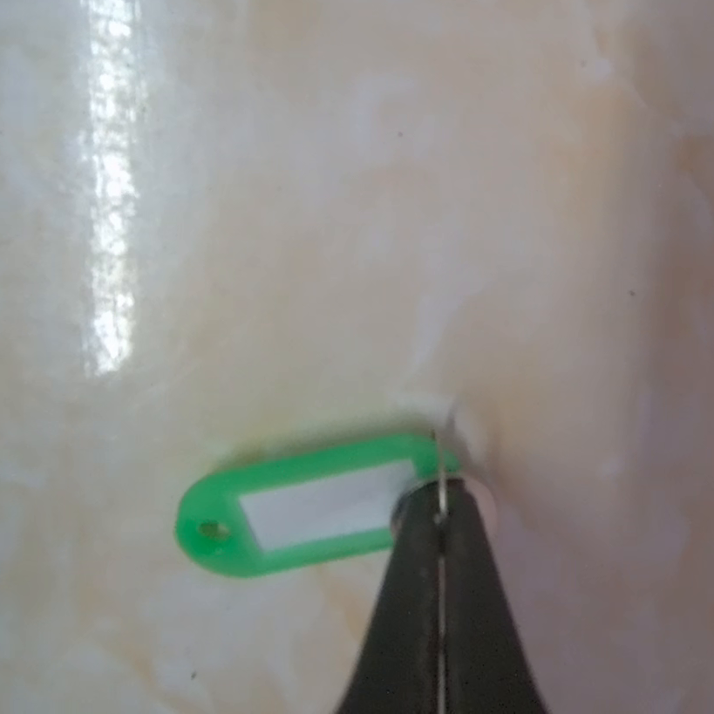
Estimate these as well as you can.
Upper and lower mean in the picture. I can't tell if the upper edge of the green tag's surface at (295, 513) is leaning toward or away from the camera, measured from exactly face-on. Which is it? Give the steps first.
Normal (right, down, forward): [-0.06, 0.43, -0.90]
Result: toward
